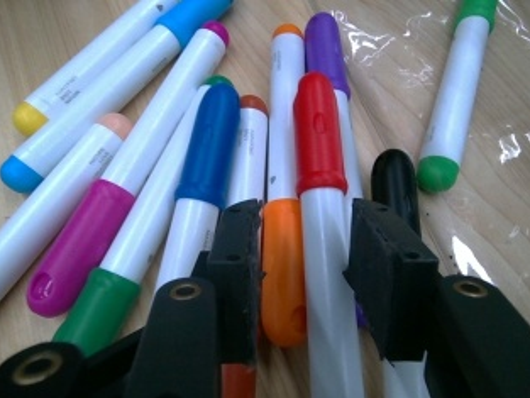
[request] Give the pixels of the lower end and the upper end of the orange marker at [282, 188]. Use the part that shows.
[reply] [281, 346] and [283, 24]
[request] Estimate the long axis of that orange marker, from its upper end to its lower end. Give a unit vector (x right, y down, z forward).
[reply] (-0.03, 0.90, -0.44)
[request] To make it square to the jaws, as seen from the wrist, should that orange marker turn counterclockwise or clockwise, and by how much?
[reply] turn it 1° counterclockwise
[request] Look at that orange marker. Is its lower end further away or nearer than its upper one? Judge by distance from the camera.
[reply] nearer
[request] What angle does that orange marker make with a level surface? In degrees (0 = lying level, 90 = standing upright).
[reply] 3°
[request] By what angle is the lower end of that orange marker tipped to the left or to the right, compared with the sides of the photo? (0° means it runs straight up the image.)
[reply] 0°
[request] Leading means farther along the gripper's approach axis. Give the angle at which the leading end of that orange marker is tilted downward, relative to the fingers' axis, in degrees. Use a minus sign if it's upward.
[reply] -47
